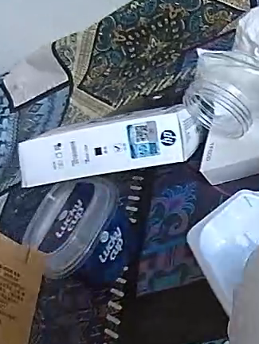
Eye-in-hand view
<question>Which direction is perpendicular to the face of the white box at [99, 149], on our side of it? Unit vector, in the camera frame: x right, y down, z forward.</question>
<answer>[-0.27, 0.15, -0.95]</answer>
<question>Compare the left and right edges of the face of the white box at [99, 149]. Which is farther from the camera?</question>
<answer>the left edge</answer>
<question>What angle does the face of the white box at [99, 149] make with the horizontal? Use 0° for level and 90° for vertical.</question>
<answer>55°</answer>
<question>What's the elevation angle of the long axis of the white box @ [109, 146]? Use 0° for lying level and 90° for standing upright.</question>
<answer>20°</answer>
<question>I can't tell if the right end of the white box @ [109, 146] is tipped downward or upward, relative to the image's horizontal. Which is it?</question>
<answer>upward</answer>
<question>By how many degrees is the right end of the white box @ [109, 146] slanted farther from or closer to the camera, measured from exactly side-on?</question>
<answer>19° closer to the camera</answer>
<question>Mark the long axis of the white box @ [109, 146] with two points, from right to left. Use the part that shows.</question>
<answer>[201, 131] and [19, 165]</answer>
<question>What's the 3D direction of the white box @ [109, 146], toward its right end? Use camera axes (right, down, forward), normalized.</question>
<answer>[0.95, -0.14, -0.28]</answer>
